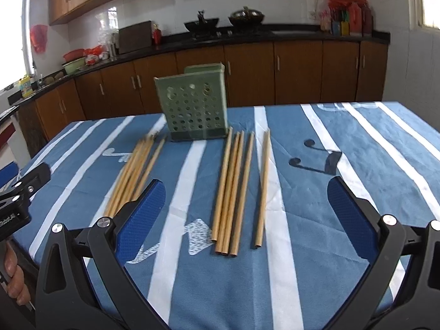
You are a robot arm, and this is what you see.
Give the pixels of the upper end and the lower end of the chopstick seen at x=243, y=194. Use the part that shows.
x=252, y=132 and x=233, y=256
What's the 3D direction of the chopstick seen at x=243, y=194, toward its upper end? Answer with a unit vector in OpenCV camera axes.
[0.21, -0.64, 0.74]
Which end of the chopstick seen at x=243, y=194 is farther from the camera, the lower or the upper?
Upper
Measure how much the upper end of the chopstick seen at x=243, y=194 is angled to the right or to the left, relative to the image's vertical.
Right by 9°
